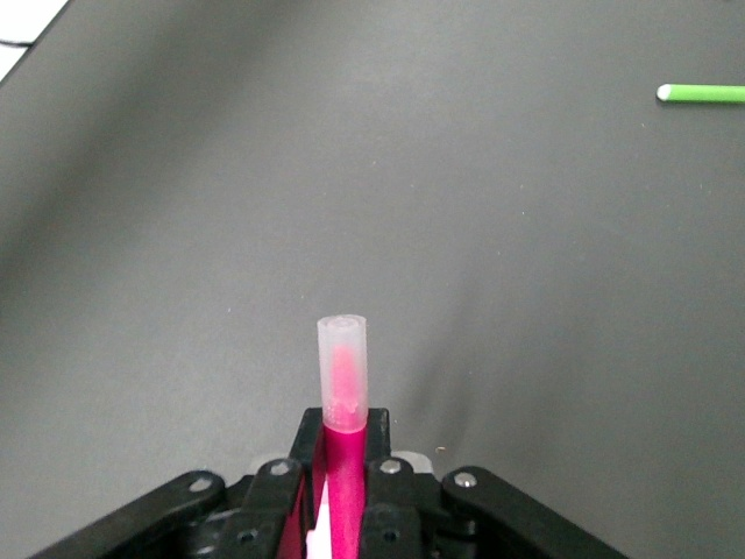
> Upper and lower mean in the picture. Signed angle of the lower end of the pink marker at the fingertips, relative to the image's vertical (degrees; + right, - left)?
2
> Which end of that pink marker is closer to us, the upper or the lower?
upper
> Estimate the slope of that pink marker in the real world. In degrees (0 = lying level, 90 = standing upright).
22 degrees
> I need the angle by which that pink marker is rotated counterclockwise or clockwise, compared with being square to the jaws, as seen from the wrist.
0 degrees
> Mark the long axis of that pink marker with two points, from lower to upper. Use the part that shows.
x=350, y=558 and x=340, y=316
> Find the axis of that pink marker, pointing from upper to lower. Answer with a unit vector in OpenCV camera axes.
(0.02, 0.99, 0.14)
